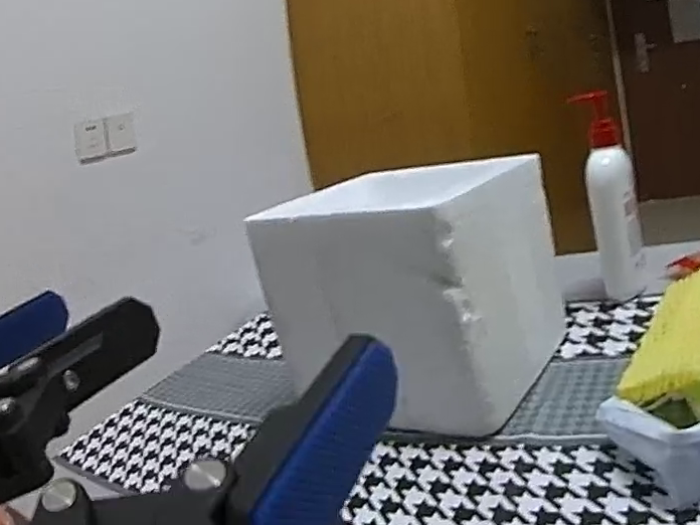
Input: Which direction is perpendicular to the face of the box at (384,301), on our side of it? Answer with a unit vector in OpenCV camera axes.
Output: (-0.59, 0.33, -0.74)
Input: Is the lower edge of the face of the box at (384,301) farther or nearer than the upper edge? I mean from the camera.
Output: Farther
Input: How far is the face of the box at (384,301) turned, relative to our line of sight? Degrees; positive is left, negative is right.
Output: 36
